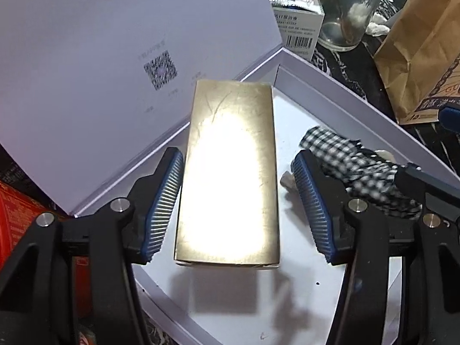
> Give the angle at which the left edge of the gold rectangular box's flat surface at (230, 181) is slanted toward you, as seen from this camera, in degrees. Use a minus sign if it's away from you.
2
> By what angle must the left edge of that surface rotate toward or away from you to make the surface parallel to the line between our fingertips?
turn it 2° away from me
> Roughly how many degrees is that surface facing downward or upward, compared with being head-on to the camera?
19° up
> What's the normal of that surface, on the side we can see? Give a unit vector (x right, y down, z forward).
[0.03, -0.36, -0.93]
